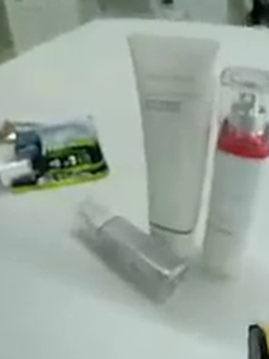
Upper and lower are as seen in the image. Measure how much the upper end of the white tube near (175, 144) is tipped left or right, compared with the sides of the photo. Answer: 1 degree right
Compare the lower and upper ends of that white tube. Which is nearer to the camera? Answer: upper
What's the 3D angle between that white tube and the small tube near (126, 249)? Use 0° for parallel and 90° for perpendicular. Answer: 89 degrees
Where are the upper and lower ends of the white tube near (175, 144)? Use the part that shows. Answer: (173, 34) and (168, 254)
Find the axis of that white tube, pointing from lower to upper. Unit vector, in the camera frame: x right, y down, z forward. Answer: [-0.02, -0.83, -0.55]
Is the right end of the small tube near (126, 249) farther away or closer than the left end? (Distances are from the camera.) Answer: closer
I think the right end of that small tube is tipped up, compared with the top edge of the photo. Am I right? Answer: no
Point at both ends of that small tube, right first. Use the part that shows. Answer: (176, 287) and (76, 210)
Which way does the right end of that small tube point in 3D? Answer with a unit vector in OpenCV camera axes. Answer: [0.69, 0.39, -0.60]
